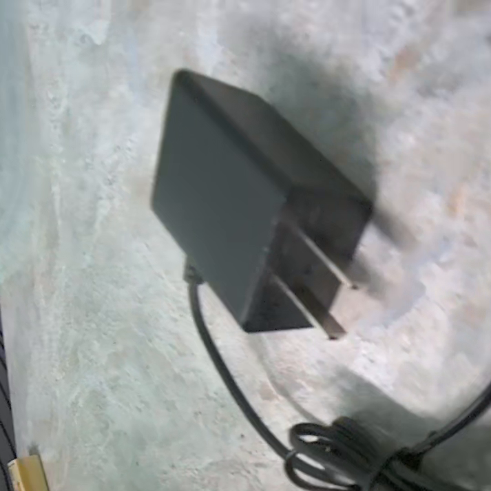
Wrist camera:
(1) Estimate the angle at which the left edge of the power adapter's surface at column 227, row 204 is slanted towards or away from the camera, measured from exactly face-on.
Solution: 57 degrees away from the camera
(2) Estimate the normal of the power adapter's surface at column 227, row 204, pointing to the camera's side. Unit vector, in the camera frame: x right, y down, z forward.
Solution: [-0.82, -0.04, -0.57]
